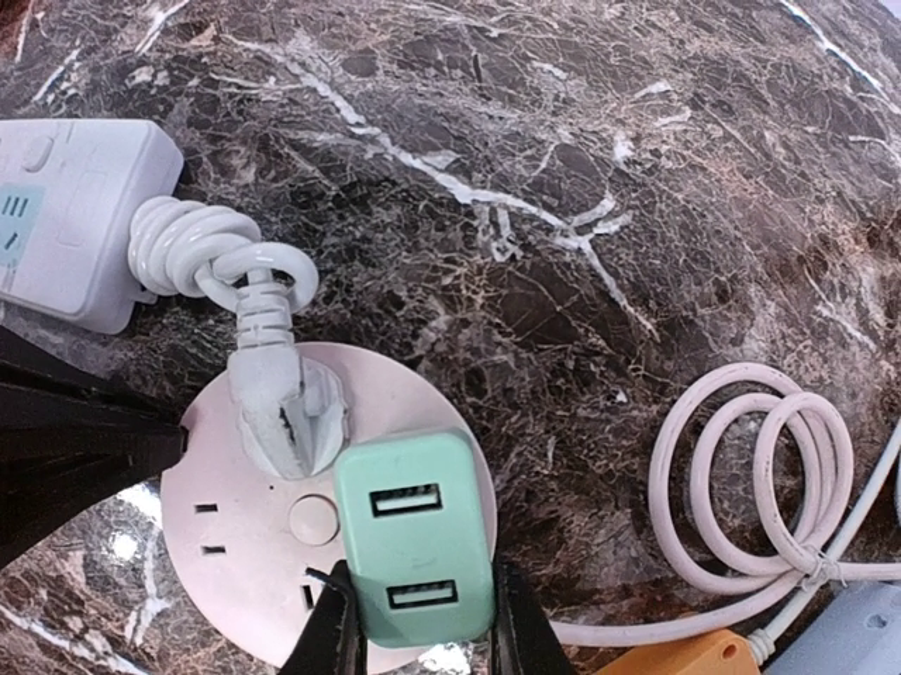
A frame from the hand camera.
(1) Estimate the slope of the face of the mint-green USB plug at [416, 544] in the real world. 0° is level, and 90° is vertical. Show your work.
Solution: Normal (right, down, forward): x=-0.04, y=-0.18, z=-0.98
Up: x=0.05, y=-0.16, z=-0.99
Result: 5 degrees
